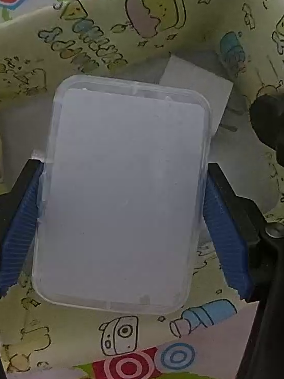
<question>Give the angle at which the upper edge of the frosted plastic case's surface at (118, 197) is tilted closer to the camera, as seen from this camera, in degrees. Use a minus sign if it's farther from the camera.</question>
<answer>6</answer>
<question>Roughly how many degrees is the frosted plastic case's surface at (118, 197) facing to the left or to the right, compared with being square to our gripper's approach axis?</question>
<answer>0°</answer>
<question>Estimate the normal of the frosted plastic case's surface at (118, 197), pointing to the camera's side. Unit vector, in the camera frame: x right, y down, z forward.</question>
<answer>(0.08, 0.08, -0.99)</answer>
